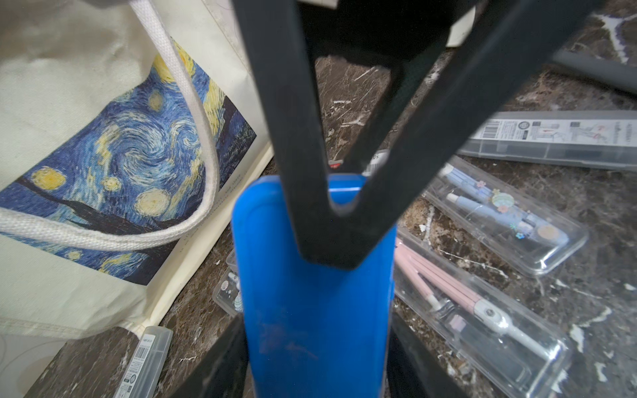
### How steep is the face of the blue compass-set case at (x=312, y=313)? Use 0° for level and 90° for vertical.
59°

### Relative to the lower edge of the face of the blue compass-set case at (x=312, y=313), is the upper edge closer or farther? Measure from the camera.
Closer

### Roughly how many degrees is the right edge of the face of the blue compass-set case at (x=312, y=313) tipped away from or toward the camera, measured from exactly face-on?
2° toward

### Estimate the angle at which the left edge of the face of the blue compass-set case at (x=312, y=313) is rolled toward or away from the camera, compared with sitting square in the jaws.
1° away

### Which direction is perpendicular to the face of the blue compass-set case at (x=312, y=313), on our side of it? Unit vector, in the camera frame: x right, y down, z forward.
[0.00, 0.28, -0.96]

